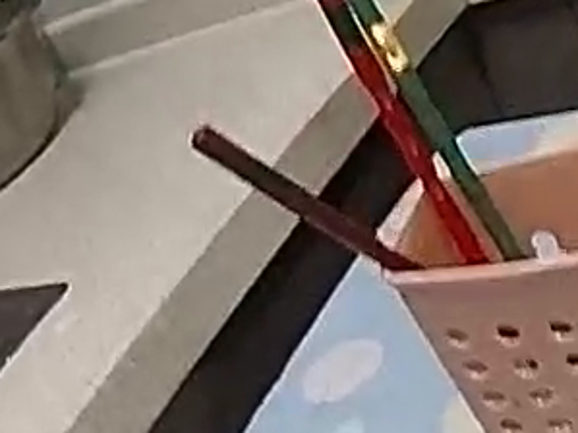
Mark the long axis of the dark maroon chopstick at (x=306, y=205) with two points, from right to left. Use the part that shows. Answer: (x=419, y=277) and (x=194, y=132)
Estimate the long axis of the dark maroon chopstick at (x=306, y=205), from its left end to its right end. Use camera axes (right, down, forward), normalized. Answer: [0.79, 0.49, 0.36]
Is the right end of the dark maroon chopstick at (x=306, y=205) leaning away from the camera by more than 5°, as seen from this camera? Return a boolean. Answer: true
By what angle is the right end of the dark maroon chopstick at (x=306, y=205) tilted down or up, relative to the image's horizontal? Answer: 33° down
